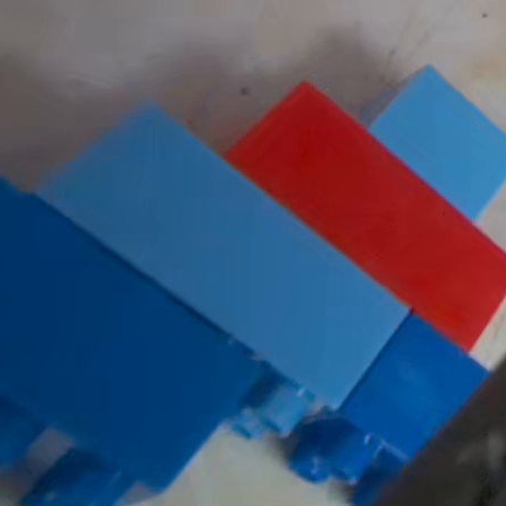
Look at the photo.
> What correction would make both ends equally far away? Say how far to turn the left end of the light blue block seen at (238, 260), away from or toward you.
Turn it away from me by 8 deg.
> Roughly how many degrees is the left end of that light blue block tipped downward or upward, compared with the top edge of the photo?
Up by 37 deg.
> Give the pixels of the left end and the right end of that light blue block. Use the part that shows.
(88, 148) and (375, 361)
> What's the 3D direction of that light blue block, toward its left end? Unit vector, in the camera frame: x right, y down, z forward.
(-0.74, -0.65, -0.14)
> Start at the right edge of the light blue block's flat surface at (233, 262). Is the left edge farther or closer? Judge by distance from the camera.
Closer.
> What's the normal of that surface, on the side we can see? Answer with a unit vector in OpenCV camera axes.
(0.26, -0.09, -0.96)
